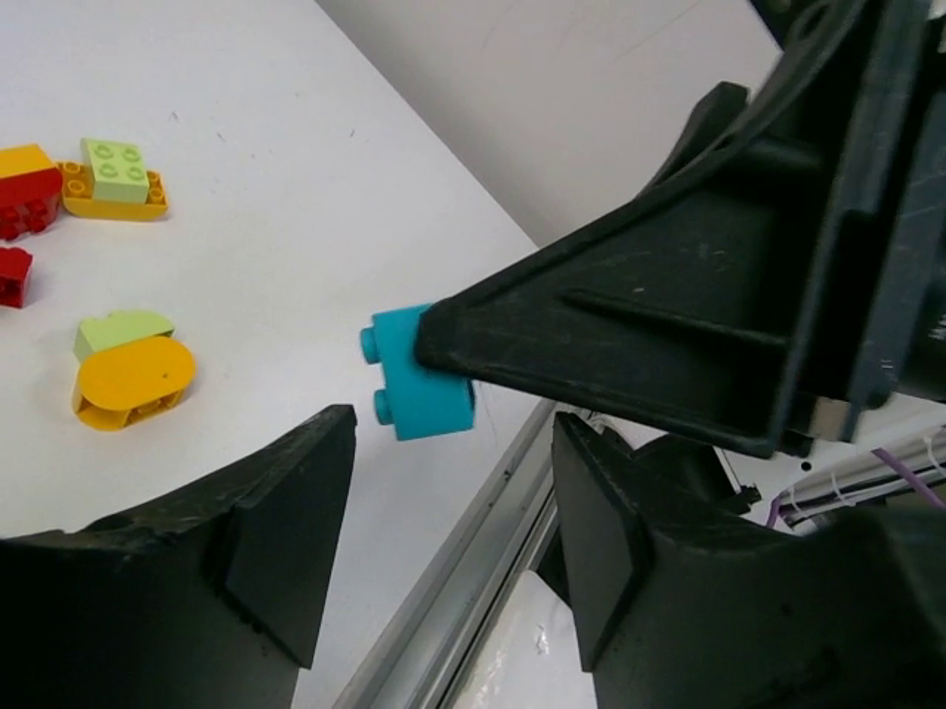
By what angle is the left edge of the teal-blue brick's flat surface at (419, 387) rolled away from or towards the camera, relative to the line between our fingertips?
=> Away by 2°.
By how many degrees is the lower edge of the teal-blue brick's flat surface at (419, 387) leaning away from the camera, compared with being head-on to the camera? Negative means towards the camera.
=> 9
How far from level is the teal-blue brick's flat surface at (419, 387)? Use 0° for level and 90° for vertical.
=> 54°.
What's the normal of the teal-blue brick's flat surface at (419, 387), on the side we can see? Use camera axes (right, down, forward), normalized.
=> x=-0.04, y=0.10, z=-0.99
